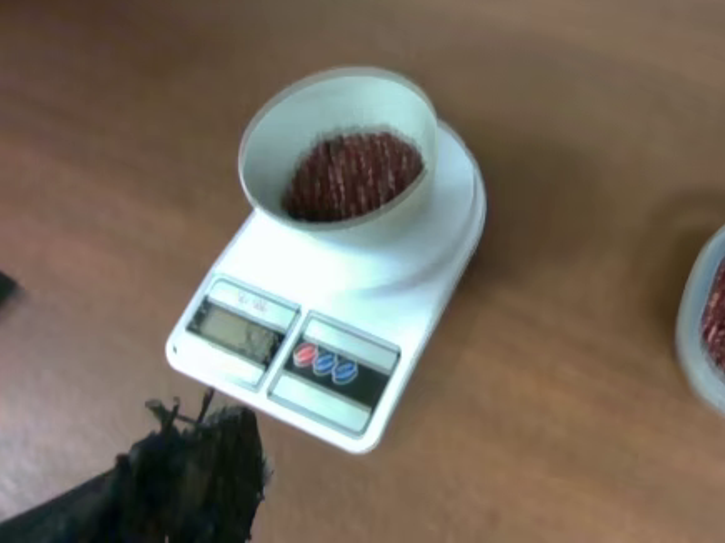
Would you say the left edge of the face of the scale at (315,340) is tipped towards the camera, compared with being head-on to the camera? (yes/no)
No.

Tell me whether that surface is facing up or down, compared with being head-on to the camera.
Up.

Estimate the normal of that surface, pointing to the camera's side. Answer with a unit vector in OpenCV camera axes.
[-0.35, -0.33, -0.88]

